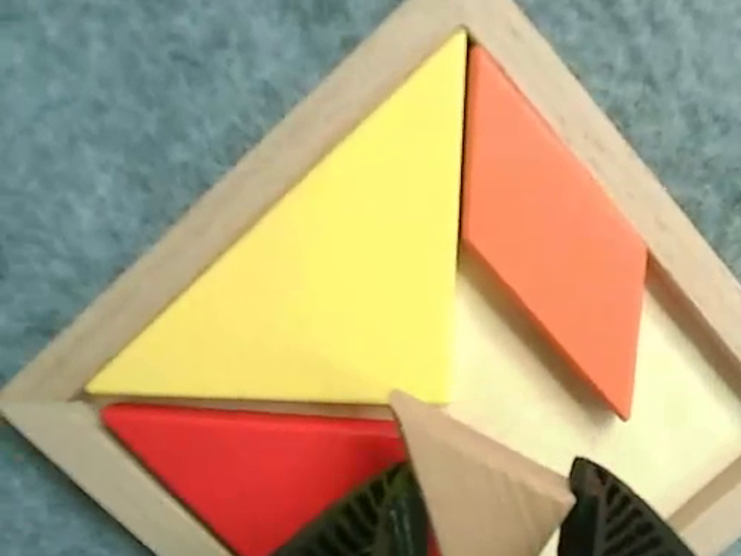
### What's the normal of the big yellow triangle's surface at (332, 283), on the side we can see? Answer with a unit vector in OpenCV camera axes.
(-0.10, 0.05, -0.99)

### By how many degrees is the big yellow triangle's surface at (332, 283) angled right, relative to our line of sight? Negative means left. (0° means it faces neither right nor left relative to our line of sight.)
-9

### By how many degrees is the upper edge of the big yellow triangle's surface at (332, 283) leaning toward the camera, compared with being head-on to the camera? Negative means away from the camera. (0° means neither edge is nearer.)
4

